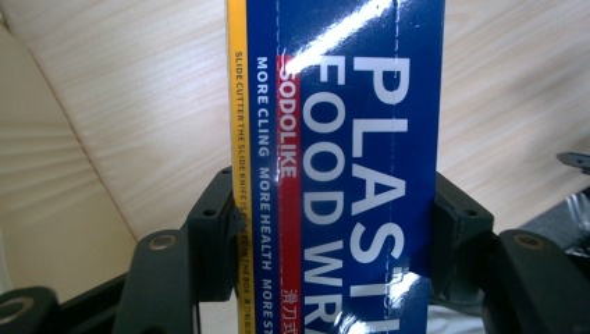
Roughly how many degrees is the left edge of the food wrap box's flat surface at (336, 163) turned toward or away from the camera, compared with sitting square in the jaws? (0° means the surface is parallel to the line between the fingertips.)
toward by 4°
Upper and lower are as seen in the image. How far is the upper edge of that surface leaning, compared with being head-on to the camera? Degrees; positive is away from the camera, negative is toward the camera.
-8
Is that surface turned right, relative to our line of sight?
yes
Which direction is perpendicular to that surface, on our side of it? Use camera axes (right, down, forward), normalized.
x=0.07, y=0.15, z=-0.99
